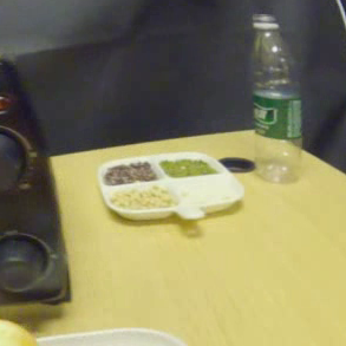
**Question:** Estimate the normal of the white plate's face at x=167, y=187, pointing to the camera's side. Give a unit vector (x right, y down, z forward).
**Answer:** (-0.03, -0.89, -0.46)

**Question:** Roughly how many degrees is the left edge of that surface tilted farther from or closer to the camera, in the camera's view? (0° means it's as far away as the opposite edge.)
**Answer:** farther by 3°

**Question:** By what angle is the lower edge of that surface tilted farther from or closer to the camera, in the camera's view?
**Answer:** closer by 60°

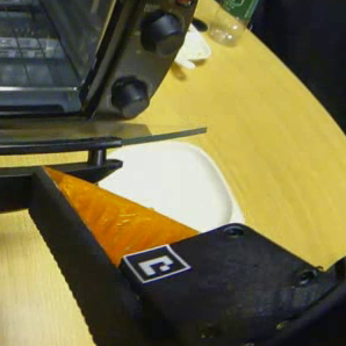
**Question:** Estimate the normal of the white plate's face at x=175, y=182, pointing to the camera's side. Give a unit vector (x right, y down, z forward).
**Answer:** (0.45, -0.49, -0.75)

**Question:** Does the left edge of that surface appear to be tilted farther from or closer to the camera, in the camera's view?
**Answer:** closer

